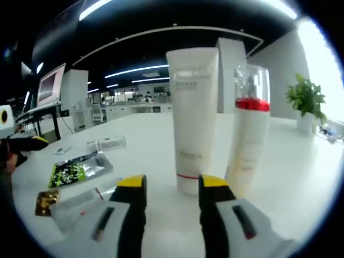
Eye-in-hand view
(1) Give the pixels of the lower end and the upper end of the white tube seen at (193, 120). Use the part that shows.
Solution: (187, 193) and (193, 46)
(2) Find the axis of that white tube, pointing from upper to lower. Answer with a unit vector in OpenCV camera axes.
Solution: [-0.01, 0.97, 0.22]
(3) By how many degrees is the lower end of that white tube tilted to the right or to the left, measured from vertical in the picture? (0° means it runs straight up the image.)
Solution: 2 degrees to the left
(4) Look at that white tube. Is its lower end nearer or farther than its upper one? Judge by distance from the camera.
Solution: Farther
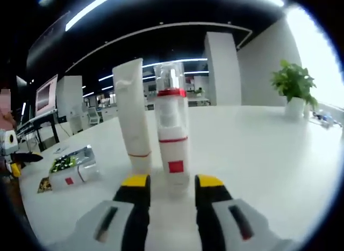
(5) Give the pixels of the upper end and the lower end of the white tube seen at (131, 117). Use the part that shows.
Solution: (126, 60) and (144, 174)
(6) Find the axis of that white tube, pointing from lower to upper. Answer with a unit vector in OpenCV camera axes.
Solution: [-0.11, -0.97, -0.22]
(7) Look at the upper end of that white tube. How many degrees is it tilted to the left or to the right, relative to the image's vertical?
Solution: 9 degrees to the left
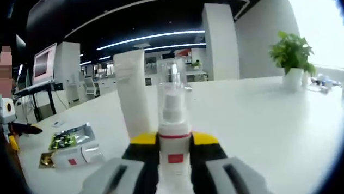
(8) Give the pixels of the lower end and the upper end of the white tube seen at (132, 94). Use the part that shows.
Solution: (140, 136) and (128, 50)
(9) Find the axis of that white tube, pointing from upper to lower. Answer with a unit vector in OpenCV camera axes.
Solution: [0.09, 0.98, 0.20]
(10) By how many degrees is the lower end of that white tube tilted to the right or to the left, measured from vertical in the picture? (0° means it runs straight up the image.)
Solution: 7 degrees to the right
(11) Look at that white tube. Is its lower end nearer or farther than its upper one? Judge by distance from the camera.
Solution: Farther
